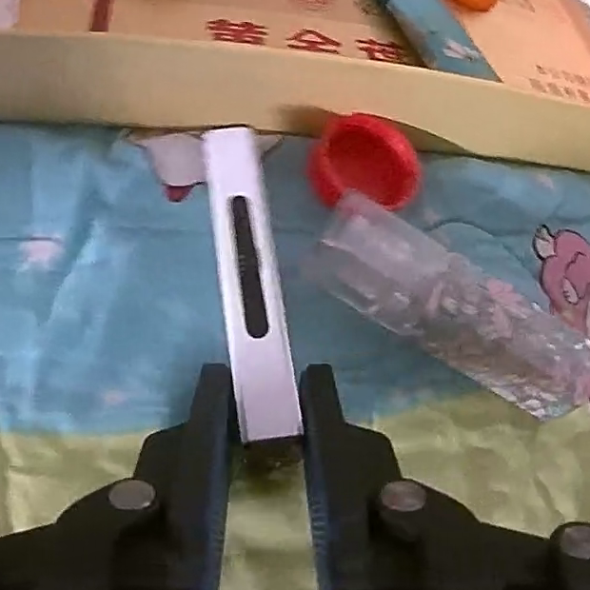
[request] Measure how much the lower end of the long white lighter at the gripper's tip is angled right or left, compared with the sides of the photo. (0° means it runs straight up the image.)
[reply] Right by 7°
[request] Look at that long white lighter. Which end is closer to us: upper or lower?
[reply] The lower end
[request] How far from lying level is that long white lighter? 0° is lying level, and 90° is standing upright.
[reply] 0°
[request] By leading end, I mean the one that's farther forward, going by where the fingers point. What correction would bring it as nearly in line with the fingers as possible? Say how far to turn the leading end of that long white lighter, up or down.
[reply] Turn it down by 42°
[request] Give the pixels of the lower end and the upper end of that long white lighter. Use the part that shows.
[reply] [270, 442] and [232, 127]
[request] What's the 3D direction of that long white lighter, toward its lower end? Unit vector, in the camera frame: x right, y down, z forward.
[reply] (0.14, 0.89, -0.44)
